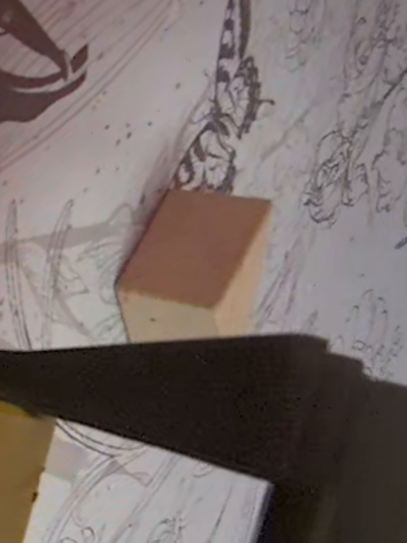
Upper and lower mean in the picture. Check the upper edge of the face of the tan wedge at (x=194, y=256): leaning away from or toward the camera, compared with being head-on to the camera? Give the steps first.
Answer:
Normal (right, down, forward): x=-0.14, y=-0.64, z=-0.76
Result: Away.
